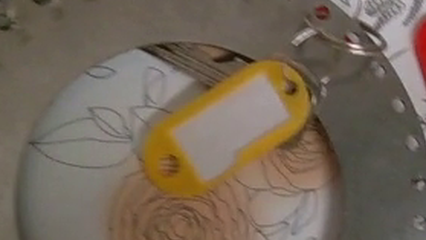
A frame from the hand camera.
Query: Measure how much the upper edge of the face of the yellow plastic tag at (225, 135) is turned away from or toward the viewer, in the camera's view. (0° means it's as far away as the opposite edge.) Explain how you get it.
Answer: Normal (right, down, forward): [-0.08, -0.07, -0.99]
Result: 3° away.
